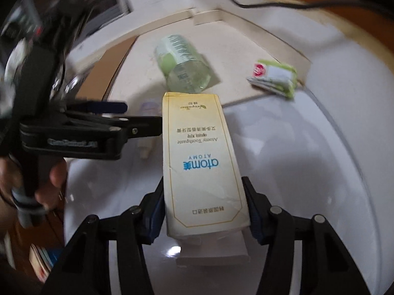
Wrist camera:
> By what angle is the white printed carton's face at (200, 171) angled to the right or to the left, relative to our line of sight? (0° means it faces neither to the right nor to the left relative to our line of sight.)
2° right.
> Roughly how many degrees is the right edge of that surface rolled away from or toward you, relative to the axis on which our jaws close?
3° away.
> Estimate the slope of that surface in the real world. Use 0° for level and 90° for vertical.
14°.
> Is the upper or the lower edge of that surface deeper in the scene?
Upper.
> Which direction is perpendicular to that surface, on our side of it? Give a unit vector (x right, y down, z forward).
(0.01, -0.49, -0.87)
